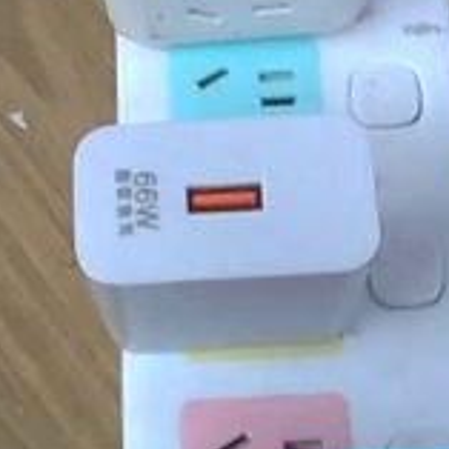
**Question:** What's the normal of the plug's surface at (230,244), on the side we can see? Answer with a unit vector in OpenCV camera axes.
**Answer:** (-0.01, -0.36, -0.93)

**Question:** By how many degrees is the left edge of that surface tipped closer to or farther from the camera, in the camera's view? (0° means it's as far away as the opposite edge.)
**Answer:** 0 degrees

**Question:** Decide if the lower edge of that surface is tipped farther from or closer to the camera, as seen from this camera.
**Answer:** closer

